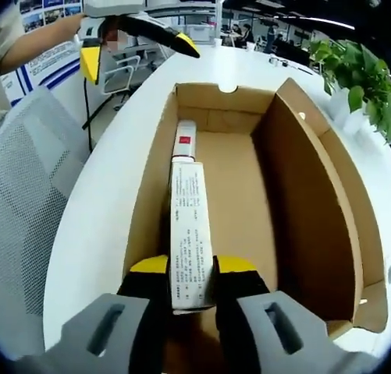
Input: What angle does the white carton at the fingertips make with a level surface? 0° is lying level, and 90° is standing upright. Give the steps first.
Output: Ends: lower (192, 313); upper (187, 162)
Axis, upper to lower (right, down, forward): (0.05, 0.80, -0.60)
Up: (0.00, -0.56, -0.83)
Result: 3 deg
